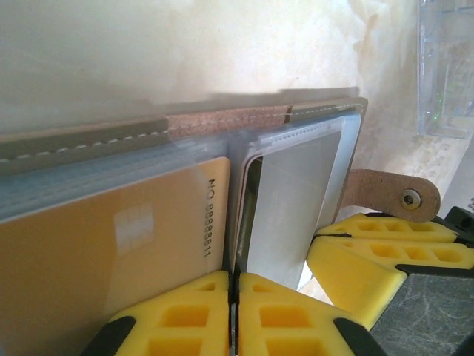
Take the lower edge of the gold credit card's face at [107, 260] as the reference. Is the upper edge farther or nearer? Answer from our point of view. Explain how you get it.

Normal (right, down, forward): [0.69, 0.34, -0.63]
Result: nearer

